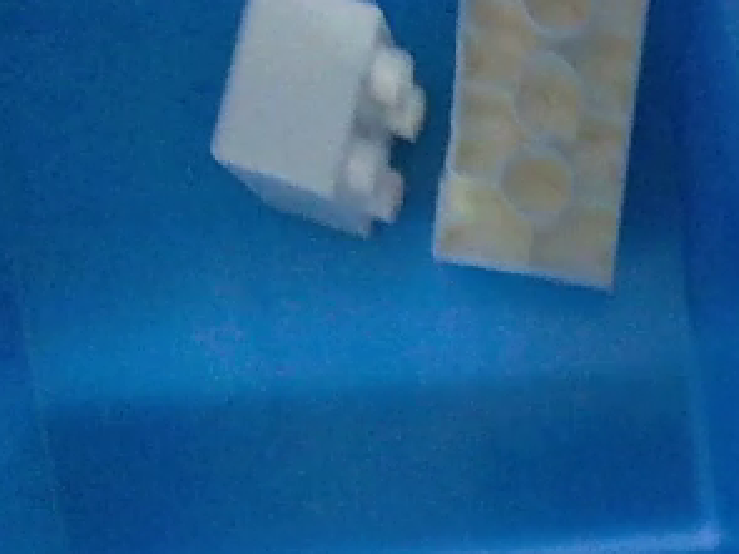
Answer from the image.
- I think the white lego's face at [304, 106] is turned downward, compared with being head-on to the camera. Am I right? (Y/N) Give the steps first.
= Normal (right, down, forward): (-0.17, -0.17, -0.97)
Result: N
